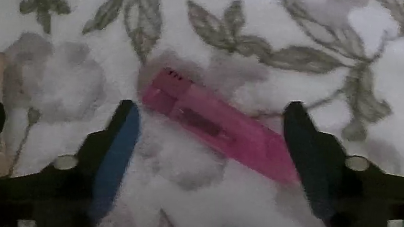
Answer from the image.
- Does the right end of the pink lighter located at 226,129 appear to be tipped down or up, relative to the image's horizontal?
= down
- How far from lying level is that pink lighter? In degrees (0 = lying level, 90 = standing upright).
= 2 degrees
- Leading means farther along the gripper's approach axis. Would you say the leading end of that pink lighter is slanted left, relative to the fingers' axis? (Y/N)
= Y
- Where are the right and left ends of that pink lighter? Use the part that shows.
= 302,175 and 152,79
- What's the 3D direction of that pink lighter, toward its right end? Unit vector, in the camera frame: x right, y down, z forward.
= (0.83, 0.56, 0.00)
